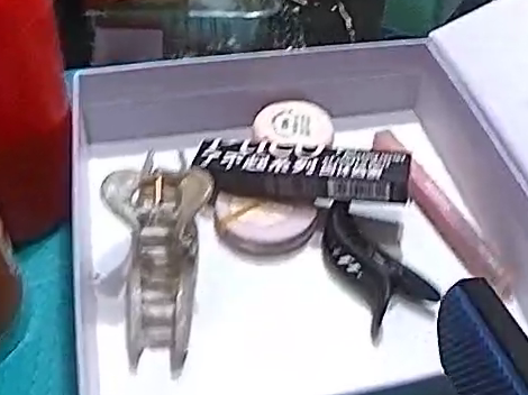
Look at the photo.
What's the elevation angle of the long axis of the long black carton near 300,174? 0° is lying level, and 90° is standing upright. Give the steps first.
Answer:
Ends: right 410,181; left 191,165
Axis, left to right (right, down, forward): x=0.96, y=0.09, z=-0.26
Up: x=0.04, y=-0.70, z=-0.72
Result: 9 degrees
